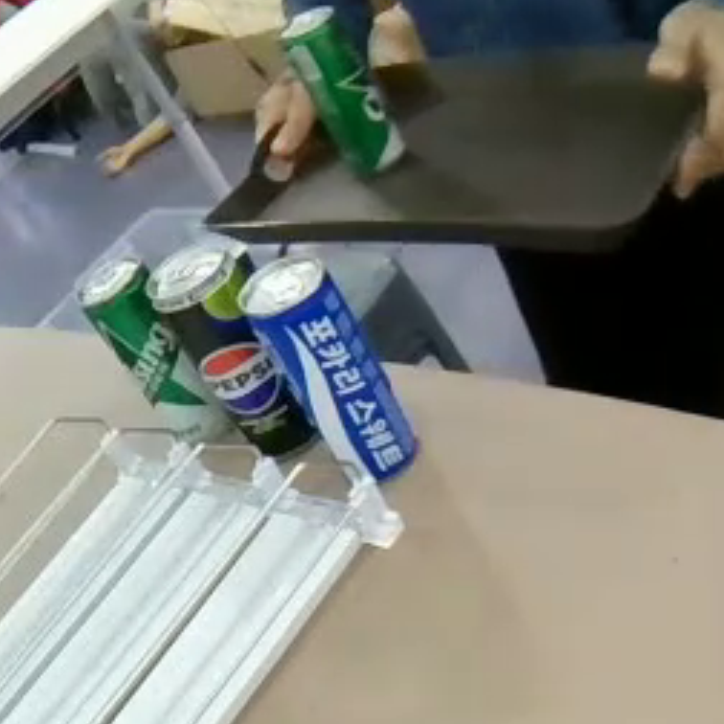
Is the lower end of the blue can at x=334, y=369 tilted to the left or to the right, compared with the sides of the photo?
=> right
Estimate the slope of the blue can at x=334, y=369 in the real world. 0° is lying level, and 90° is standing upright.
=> 83 degrees
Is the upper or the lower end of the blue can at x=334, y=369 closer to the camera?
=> upper
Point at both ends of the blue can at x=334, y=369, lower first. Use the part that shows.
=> x=397, y=474 and x=267, y=265
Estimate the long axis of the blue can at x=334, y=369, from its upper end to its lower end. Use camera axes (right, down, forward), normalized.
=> (0.45, 0.77, 0.45)
